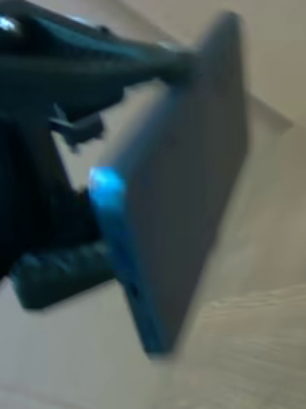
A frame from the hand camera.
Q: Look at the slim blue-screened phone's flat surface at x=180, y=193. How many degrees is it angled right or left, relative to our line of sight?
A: 71 deg right
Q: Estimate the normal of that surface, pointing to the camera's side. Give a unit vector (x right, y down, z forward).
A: (0.93, 0.04, -0.36)
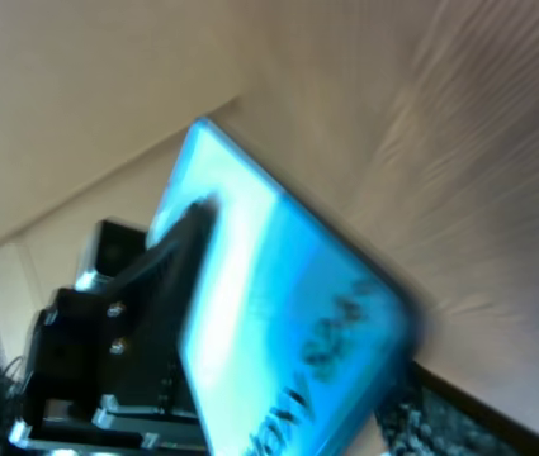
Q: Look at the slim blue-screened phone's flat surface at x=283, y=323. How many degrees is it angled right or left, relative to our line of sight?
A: 51 deg left
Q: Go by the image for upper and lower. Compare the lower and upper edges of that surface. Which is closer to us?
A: lower
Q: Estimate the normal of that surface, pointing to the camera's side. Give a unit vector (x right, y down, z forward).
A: (-0.79, -0.25, -0.56)
